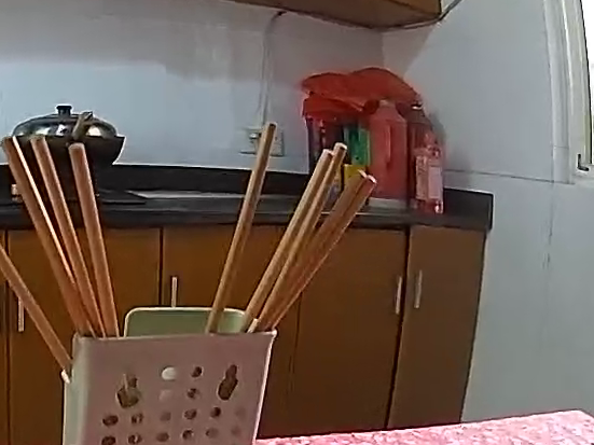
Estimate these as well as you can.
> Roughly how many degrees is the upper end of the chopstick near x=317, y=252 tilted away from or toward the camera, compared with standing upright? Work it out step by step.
Ends: upper x=369, y=174; lower x=262, y=330
Axis, lower to upper (right, down, forward): [0.56, -0.81, -0.19]
Up: [0.08, -0.99, -0.06]
Result: toward by 8°
